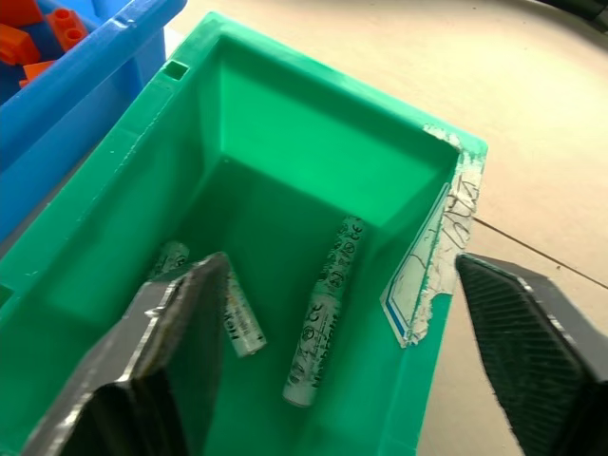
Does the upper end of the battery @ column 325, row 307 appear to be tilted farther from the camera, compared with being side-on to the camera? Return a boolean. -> True
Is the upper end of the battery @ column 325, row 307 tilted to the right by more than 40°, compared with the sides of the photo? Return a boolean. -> False
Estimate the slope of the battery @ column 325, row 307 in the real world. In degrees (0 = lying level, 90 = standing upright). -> 3°
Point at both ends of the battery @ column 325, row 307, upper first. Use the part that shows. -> column 353, row 216 and column 295, row 405
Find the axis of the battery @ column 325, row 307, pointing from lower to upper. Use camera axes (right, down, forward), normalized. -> x=0.31, y=-0.82, z=0.47
